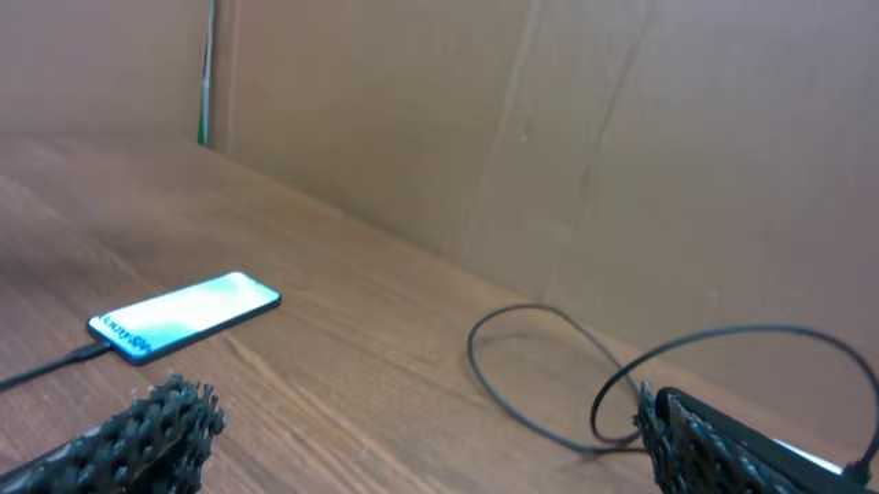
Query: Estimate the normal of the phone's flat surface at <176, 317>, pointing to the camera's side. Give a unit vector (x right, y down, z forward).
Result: [0.23, -0.90, -0.36]
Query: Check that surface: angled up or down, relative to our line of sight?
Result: Up
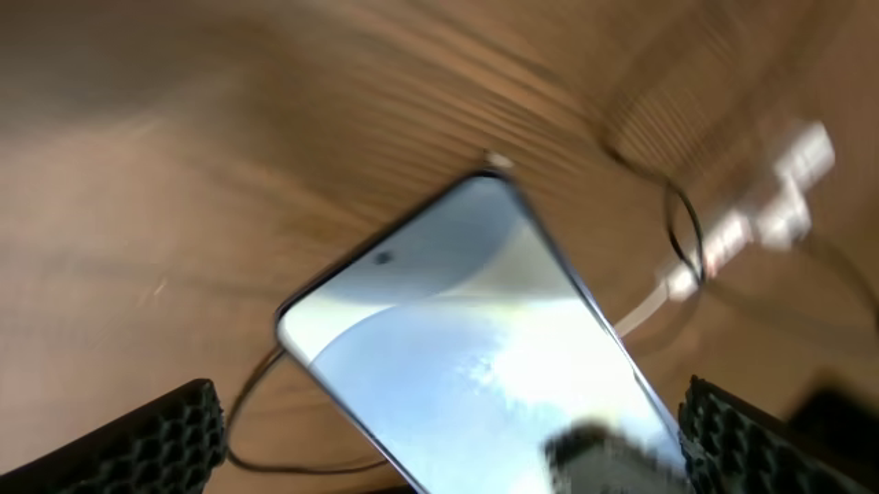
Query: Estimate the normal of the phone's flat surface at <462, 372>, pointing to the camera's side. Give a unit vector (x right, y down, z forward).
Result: [0.04, 0.29, -0.96]
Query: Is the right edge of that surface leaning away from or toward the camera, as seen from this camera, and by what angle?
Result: 5 deg away from the camera
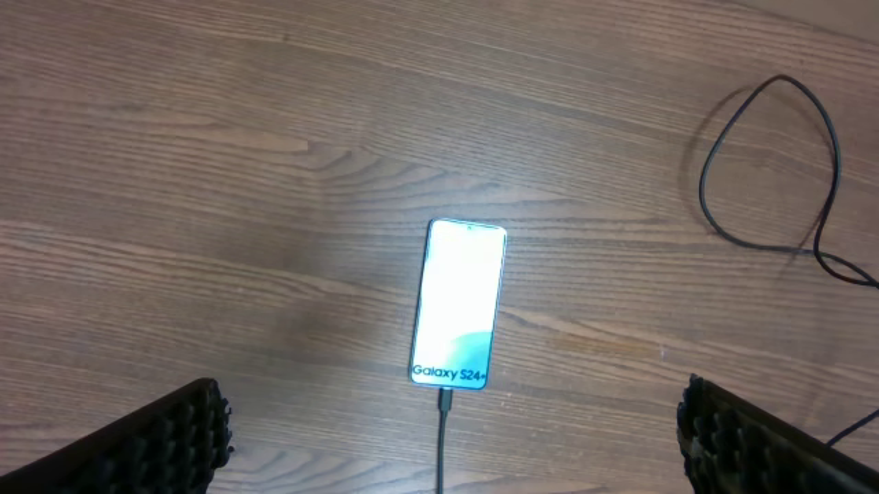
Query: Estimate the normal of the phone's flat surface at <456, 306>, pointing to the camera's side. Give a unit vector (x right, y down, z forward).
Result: [0.14, -0.02, -0.99]
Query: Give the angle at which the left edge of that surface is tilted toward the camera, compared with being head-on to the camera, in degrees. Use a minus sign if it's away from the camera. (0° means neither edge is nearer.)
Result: 10
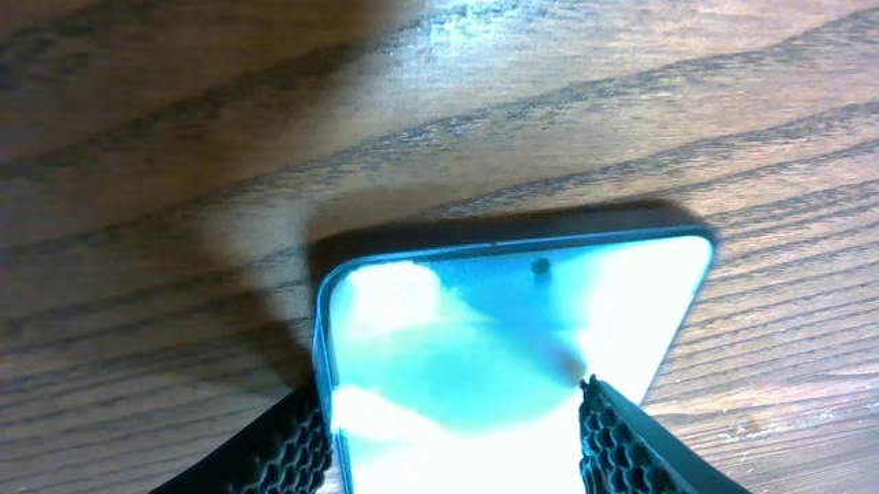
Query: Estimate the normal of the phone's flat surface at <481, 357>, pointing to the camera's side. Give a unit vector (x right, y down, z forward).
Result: [0.22, 0.55, -0.81]
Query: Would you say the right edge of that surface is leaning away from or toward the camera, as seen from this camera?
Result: Away from the camera
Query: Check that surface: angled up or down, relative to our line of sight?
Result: Down
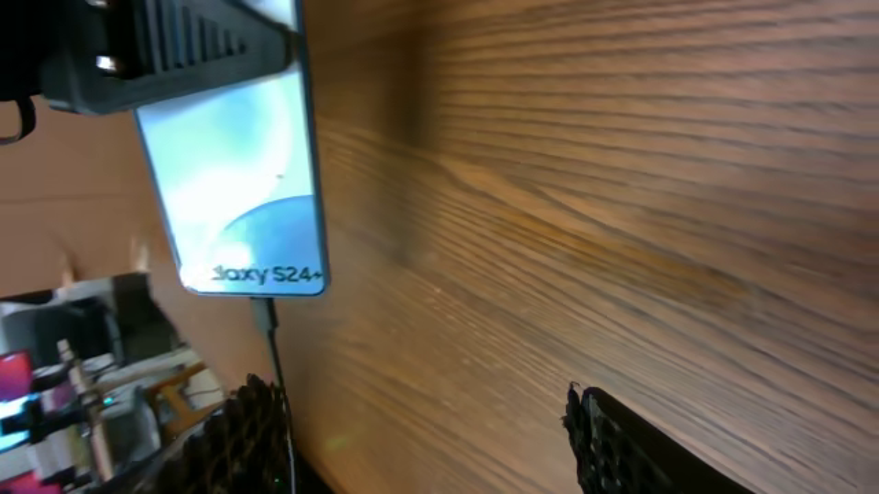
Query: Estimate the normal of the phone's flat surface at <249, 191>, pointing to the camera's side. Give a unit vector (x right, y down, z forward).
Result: [0.02, 0.48, -0.88]
